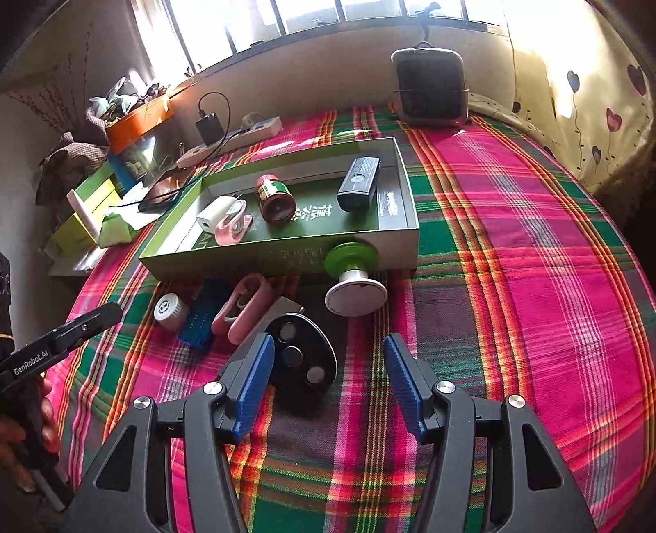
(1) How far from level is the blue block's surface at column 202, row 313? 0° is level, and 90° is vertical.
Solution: 2°.
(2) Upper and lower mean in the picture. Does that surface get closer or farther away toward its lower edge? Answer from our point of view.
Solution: Closer.
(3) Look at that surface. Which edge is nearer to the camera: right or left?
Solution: The right edge.
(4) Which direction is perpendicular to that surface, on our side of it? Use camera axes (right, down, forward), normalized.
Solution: (-0.21, -0.63, -0.75)
